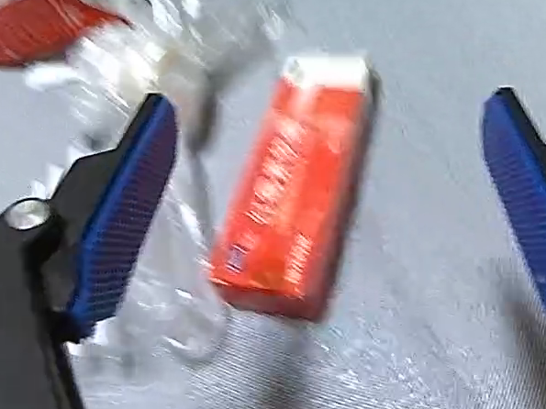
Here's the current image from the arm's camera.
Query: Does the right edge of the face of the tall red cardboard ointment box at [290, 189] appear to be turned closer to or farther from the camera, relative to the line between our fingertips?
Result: closer
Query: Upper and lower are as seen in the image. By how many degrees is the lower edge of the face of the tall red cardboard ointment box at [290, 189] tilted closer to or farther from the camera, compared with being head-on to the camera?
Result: 34° closer
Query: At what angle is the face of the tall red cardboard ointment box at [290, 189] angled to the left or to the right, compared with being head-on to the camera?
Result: 13° left
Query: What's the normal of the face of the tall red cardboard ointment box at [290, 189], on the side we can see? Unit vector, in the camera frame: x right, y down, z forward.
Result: x=-0.21, y=-0.52, z=-0.82
